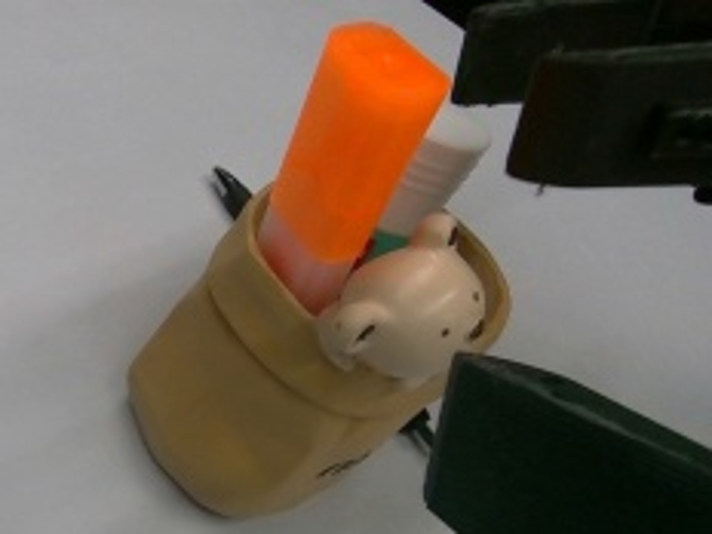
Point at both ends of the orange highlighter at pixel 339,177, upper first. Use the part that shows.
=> 398,27 and 287,306
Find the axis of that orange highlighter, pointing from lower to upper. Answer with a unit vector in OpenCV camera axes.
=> x=0.31, y=-0.73, z=-0.61
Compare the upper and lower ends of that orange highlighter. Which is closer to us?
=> the upper end
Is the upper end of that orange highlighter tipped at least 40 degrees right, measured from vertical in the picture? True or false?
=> false
